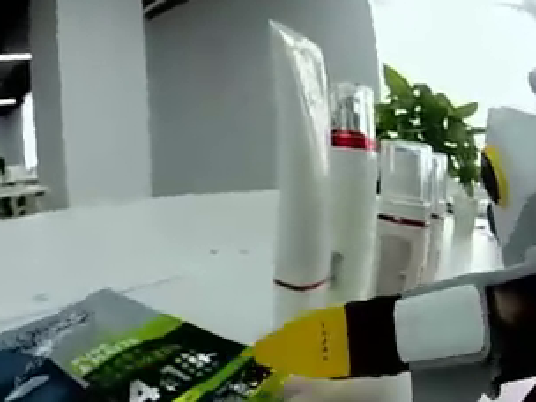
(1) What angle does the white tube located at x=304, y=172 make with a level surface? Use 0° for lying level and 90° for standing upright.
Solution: 88 degrees
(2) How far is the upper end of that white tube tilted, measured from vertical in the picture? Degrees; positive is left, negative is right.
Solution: 1
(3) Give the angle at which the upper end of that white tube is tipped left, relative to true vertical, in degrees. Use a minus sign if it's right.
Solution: 2
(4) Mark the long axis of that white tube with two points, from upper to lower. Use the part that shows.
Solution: x=291, y=21 and x=297, y=325
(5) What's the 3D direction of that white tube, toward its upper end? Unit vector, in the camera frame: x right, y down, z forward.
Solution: [0.02, -1.00, -0.08]
